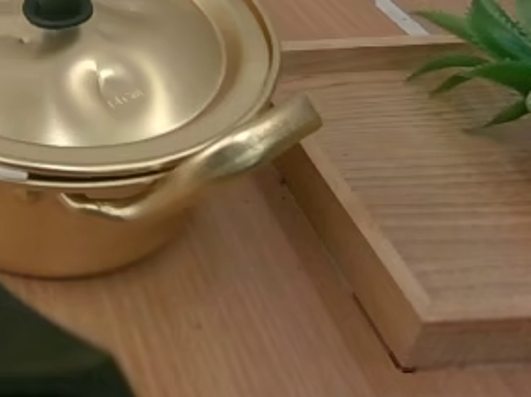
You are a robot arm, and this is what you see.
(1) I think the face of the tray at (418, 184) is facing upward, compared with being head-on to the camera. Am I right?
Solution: Yes.
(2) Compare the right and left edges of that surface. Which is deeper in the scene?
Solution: The right edge.
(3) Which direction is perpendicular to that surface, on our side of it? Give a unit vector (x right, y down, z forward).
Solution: [0.22, -0.71, -0.67]
